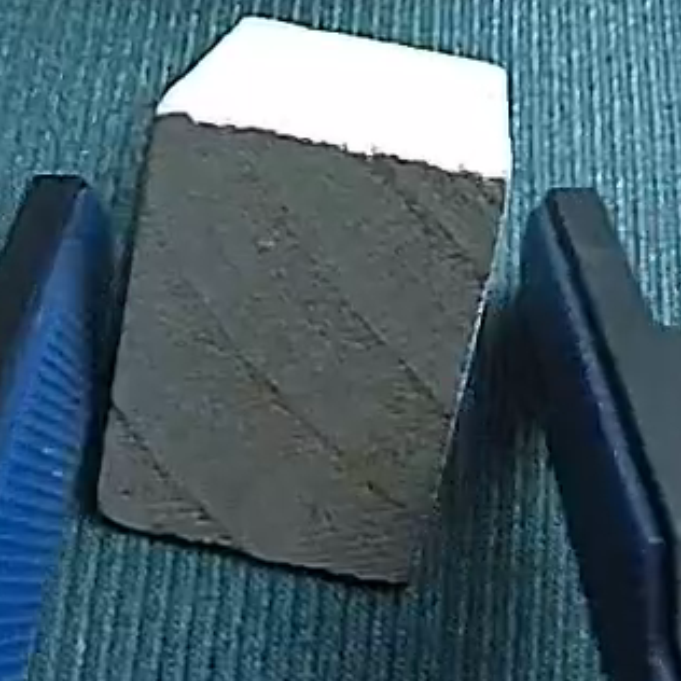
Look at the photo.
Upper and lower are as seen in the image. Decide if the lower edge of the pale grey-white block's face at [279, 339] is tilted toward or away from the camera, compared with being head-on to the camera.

Away.

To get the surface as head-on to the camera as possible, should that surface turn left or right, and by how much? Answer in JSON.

{"turn": "right", "degrees": 8}

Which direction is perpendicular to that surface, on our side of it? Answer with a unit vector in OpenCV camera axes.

x=-0.08, y=0.34, z=-0.94

